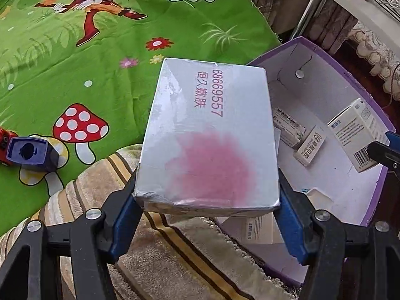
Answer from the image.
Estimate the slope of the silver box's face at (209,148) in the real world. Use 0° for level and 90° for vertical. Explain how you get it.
Normal (right, down, forward): (0.07, -0.35, -0.93)
Up: (0.13, -0.38, -0.92)
Result: 4 degrees.

